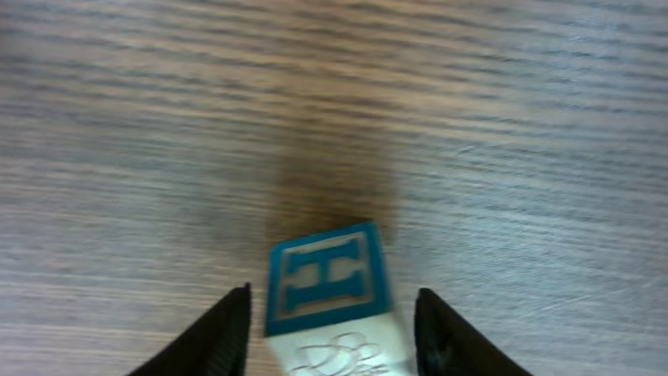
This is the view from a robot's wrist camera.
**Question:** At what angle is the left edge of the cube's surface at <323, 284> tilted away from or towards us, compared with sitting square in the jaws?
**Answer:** away by 15°

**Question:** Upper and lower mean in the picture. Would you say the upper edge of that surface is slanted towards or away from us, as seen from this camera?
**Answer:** away

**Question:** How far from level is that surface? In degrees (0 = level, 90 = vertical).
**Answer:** 83°

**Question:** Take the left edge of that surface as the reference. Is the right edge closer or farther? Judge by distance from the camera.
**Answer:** closer

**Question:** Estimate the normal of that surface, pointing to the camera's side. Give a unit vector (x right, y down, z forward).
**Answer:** (-0.26, -0.72, -0.64)

